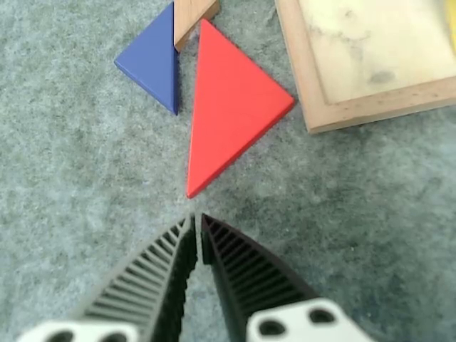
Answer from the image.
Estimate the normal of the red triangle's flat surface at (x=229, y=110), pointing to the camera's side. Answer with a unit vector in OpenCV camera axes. x=-0.14, y=-0.22, z=-0.97
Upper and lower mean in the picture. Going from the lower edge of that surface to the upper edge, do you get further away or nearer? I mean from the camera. further away
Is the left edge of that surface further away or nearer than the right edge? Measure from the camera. further away
